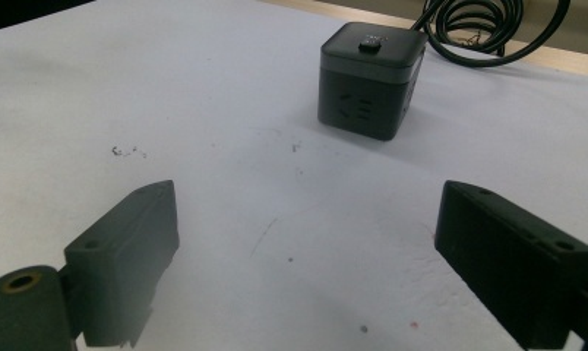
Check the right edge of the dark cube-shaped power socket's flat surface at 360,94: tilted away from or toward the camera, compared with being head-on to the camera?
Toward
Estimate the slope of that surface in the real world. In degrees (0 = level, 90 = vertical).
89°
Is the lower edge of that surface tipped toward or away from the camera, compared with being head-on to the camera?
Away
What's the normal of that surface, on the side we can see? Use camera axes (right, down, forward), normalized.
(-0.45, 0.63, -0.63)
